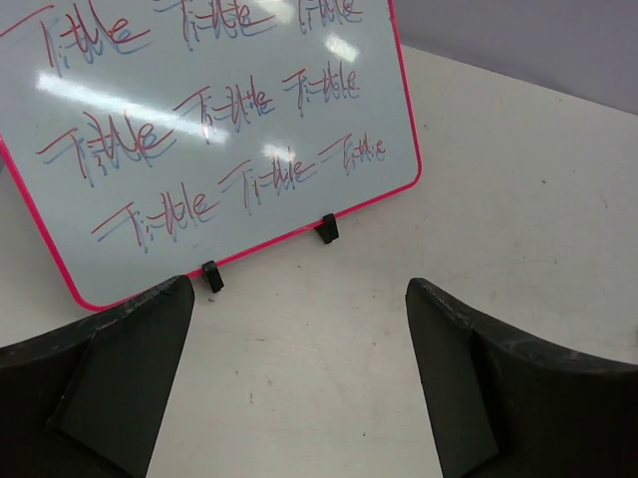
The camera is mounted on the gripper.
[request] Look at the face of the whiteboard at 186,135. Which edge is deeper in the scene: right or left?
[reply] right
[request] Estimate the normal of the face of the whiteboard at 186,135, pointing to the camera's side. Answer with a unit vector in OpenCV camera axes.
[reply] (0.46, 0.16, -0.87)
